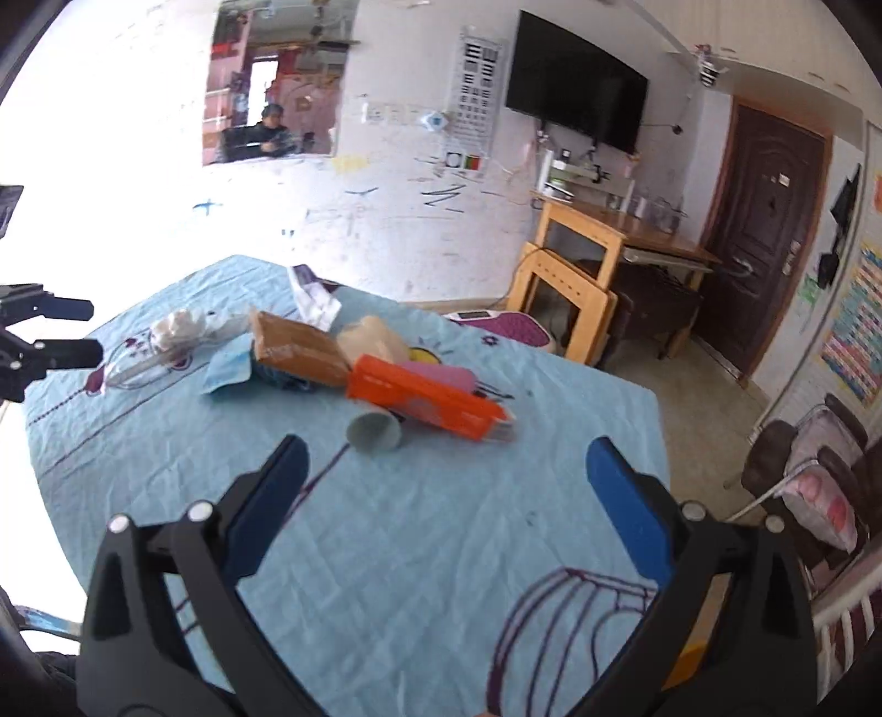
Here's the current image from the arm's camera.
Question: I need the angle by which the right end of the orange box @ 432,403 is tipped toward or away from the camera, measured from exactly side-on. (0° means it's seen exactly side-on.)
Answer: Away from the camera by 12 degrees

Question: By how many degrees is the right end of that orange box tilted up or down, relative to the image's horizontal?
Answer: Down by 20 degrees

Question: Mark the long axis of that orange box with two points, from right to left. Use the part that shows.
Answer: 514,432 and 351,372

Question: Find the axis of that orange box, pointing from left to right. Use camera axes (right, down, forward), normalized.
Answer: x=0.92, y=0.36, z=0.17

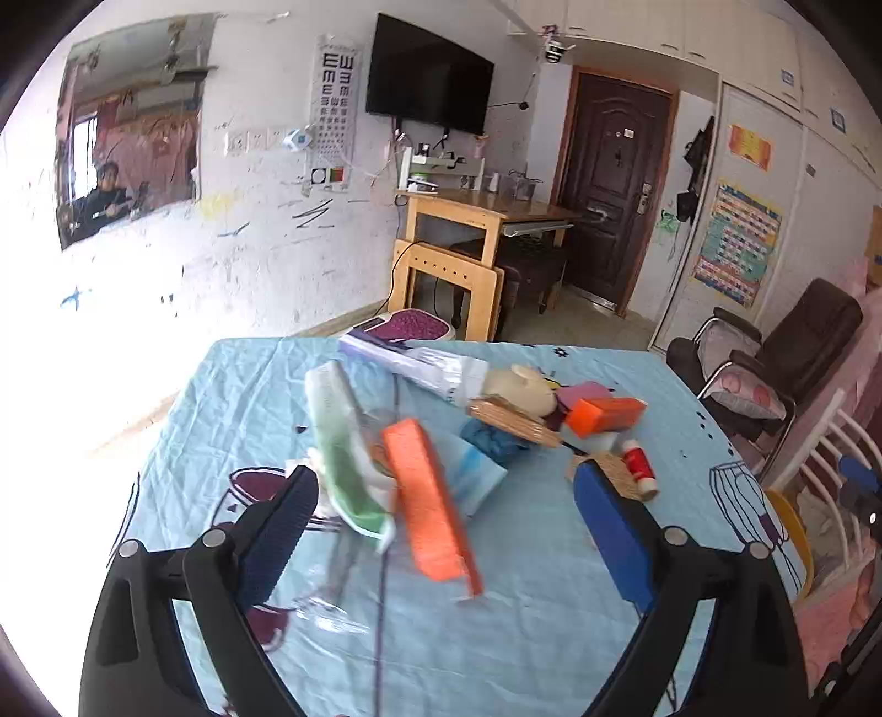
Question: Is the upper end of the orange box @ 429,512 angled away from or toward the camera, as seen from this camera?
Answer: Away from the camera

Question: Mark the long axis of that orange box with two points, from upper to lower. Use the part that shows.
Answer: 396,422 and 466,600

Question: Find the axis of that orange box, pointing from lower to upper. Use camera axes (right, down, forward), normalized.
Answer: x=-0.35, y=-0.67, z=0.65

